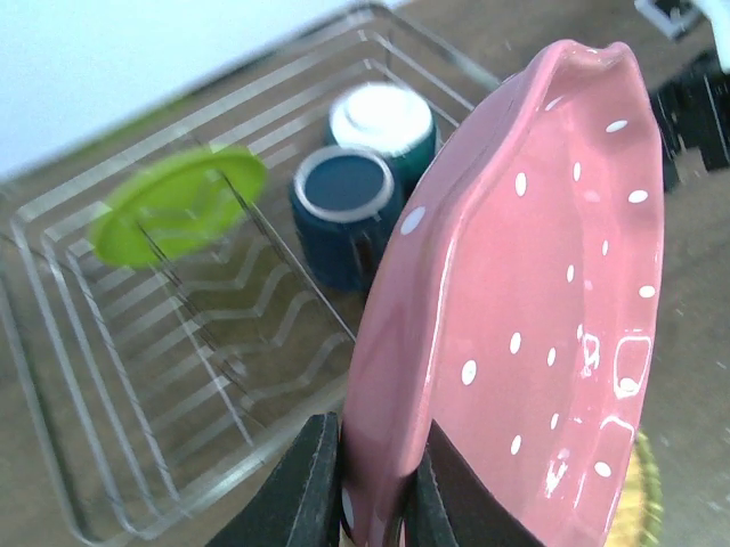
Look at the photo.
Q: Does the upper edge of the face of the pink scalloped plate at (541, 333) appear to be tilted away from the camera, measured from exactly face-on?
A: No.
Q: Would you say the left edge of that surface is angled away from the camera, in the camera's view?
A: No.
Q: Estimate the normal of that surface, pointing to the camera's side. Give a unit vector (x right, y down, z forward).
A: (0.69, 0.11, -0.71)
